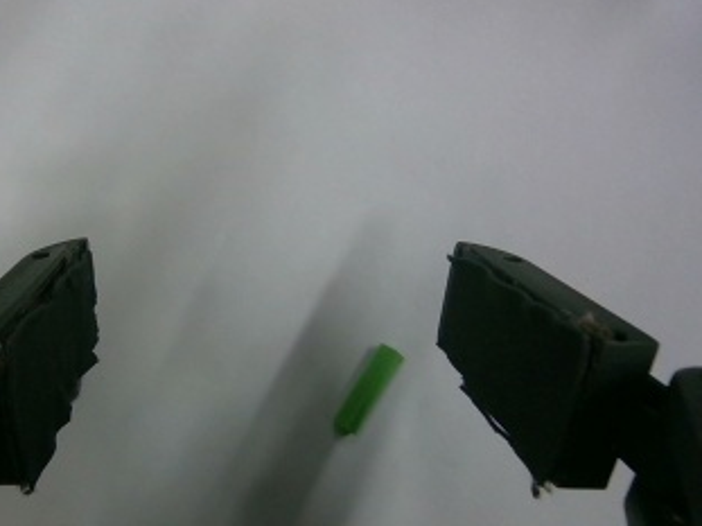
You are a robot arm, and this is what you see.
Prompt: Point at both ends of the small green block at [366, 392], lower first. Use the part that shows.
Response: [338, 435] and [393, 349]

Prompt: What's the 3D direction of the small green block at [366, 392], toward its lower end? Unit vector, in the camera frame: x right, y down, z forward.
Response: (-0.52, 0.80, -0.29)

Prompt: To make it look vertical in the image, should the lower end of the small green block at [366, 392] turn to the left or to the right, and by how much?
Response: turn it 32° right

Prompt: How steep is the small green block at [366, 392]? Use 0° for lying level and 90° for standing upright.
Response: 1°

